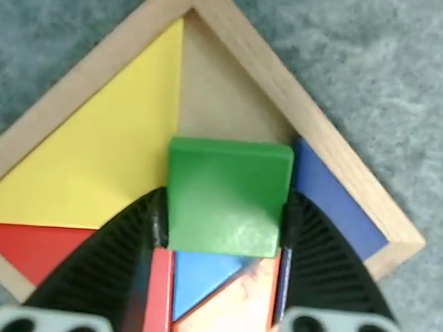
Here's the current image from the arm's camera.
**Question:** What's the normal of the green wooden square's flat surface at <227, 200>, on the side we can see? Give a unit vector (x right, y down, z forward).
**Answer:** (-0.02, 0.33, -0.94)

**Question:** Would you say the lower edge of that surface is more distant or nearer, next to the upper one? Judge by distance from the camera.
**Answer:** More distant

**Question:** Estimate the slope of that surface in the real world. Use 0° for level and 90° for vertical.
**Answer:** 4 degrees

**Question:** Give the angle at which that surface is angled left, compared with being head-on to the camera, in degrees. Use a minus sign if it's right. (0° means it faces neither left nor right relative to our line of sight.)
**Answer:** 0

